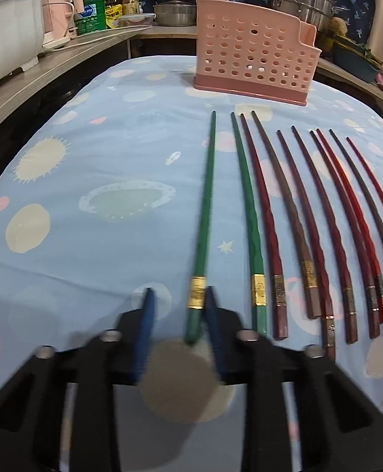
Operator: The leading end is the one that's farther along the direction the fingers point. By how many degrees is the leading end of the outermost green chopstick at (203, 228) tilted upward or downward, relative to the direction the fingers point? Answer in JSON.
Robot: {"direction": "up", "degrees": 45}
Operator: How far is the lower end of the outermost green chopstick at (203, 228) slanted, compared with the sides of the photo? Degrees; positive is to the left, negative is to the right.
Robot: 6
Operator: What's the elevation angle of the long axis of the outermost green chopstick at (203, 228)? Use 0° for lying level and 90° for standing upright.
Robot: 0°.
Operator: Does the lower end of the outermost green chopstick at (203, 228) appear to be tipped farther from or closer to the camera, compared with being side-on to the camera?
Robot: Closer.
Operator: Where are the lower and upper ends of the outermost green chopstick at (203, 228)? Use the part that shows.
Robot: (189, 346) and (213, 111)
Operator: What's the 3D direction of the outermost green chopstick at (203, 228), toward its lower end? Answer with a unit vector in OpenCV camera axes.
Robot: (-0.12, 0.86, -0.50)
